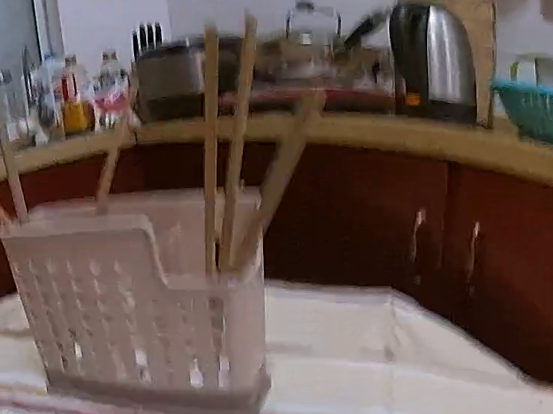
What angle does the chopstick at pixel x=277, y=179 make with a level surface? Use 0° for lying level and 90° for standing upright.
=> 54°
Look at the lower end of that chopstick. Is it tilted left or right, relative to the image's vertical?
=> Left
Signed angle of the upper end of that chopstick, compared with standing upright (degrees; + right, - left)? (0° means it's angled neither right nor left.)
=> 23
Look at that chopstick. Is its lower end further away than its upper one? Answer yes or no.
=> Yes
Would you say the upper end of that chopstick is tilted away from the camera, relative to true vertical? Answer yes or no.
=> No
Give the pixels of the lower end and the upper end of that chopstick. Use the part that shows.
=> x=237, y=272 and x=317, y=88
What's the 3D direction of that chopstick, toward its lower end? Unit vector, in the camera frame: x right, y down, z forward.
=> x=-0.32, y=0.70, z=0.64
